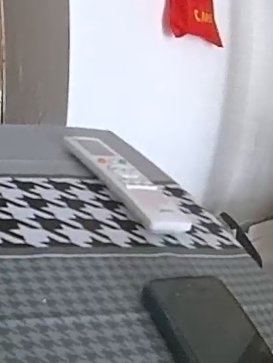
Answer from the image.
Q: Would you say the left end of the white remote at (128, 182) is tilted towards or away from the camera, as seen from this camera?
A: away from the camera
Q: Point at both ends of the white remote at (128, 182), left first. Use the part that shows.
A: (68, 132) and (184, 238)
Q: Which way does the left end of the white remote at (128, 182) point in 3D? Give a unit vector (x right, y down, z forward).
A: x=-0.54, y=-0.43, z=0.73
